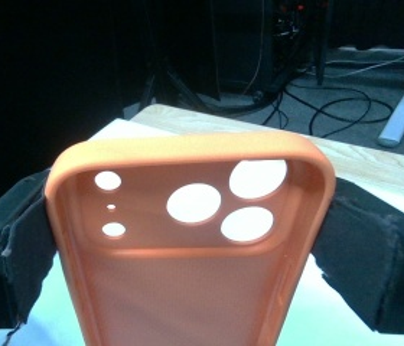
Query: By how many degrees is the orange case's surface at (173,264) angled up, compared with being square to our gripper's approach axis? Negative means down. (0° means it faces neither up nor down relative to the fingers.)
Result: -8
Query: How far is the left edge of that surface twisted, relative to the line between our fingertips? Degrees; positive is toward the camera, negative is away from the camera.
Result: -2
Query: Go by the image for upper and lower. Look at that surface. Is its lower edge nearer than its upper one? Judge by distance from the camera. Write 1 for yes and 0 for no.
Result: 0
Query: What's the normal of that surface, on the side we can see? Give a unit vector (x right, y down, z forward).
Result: [0.13, 0.43, -0.89]
